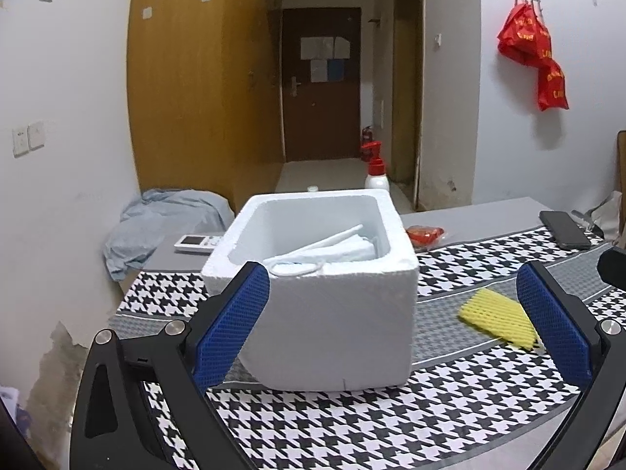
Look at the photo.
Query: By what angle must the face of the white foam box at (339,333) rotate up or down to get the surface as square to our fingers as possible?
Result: Turn it up by 2 degrees
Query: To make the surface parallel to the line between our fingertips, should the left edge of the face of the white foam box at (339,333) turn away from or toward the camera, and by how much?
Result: Turn it away from the camera by 9 degrees
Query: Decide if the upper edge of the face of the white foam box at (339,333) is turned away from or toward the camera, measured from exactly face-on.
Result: Toward the camera
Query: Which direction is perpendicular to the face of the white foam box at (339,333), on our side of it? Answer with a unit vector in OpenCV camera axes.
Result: [-0.08, 0.48, -0.87]
